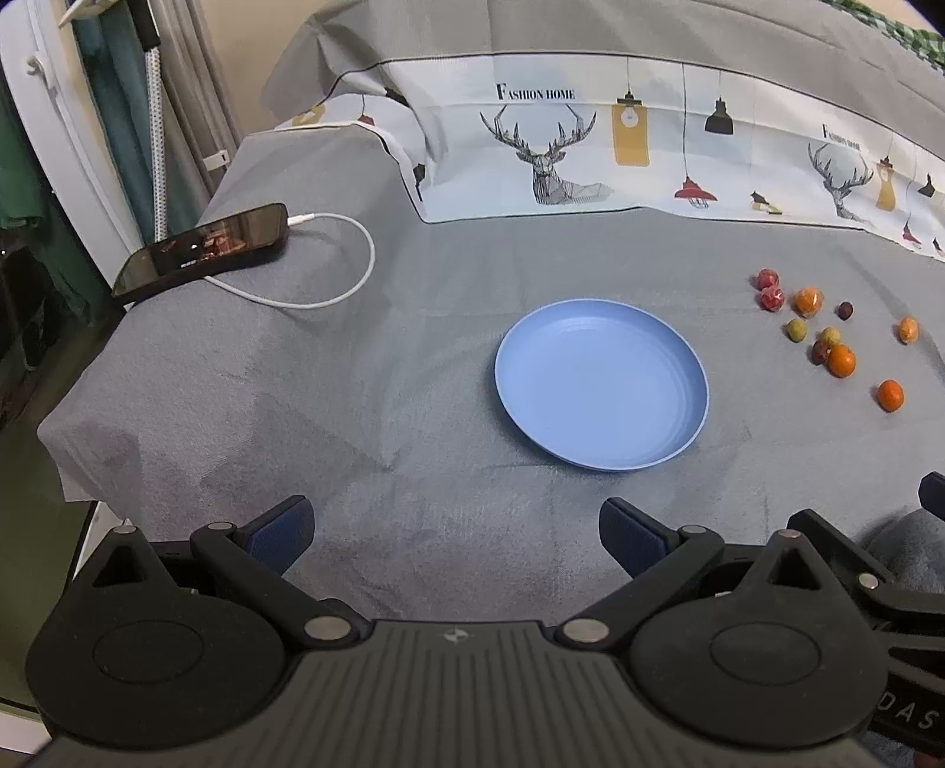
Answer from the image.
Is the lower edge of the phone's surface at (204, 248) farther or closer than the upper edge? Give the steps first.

Normal (right, down, forward): x=0.02, y=-0.61, z=-0.79
Result: Closer

